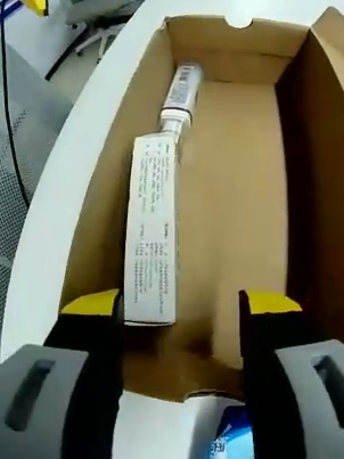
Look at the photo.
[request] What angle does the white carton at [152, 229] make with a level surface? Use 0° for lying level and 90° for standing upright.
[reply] 1°.
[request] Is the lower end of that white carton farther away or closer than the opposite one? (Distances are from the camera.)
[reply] Closer.
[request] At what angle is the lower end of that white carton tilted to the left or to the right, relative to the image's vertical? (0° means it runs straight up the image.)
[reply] 1° left.
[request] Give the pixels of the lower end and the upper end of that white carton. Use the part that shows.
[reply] [151, 325] and [156, 133]
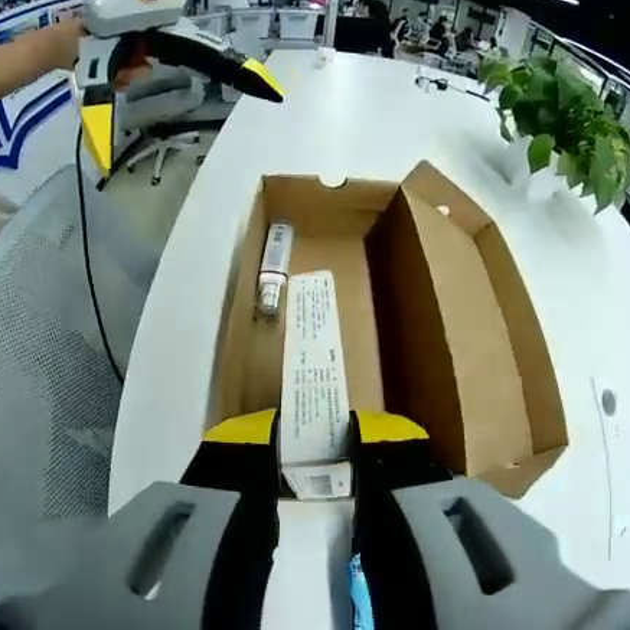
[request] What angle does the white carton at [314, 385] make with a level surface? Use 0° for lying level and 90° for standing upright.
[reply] 12°.
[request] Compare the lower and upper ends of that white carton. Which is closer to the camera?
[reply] Lower.
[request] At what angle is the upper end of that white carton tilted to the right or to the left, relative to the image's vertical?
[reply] 1° right.
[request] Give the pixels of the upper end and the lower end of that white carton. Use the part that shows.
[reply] [315, 271] and [312, 498]
